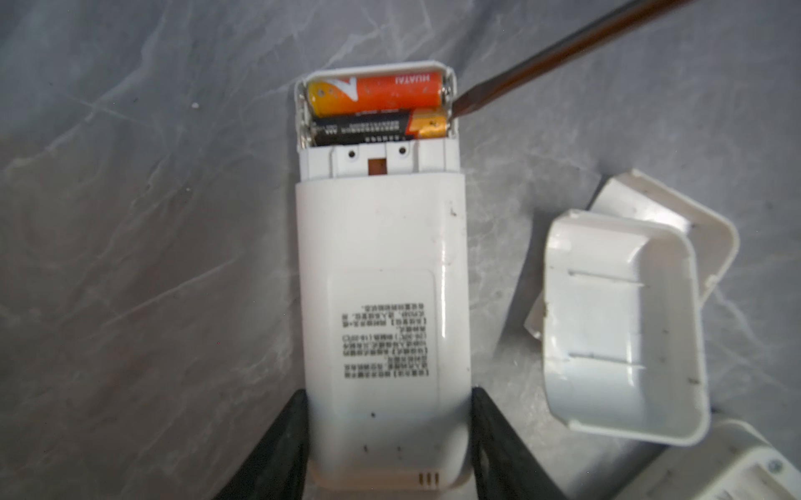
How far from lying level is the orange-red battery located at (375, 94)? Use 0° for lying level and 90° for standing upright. 1 degree
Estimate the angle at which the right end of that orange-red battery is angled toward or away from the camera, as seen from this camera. toward by 6 degrees
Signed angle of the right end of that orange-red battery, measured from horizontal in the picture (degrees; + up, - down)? 6
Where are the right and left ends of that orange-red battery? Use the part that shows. (442, 87) and (307, 101)
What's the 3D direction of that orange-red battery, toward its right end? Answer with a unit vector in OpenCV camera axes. [1.00, -0.05, -0.05]
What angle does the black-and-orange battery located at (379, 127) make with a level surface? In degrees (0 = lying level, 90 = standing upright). 1 degree
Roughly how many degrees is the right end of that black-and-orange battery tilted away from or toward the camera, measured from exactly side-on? toward by 6 degrees
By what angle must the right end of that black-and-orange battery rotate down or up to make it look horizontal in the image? turn it down by 5 degrees
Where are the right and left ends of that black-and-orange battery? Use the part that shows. (447, 121) and (311, 133)
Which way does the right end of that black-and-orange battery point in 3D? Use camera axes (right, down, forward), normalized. [1.00, -0.04, -0.06]
